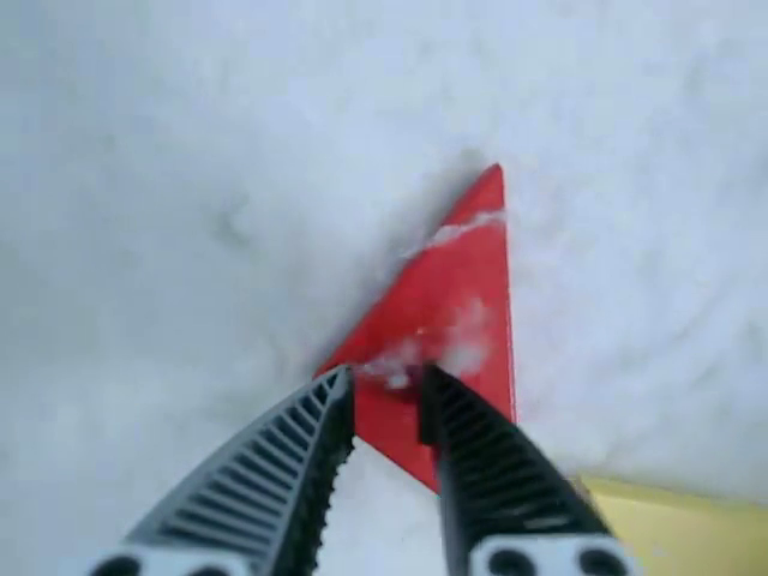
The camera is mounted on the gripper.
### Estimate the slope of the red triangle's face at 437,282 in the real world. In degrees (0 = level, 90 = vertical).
5 degrees

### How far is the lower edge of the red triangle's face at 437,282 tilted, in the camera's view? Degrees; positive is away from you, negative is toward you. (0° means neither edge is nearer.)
6

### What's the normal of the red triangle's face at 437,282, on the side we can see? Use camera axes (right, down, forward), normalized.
x=0.00, y=0.12, z=-0.99

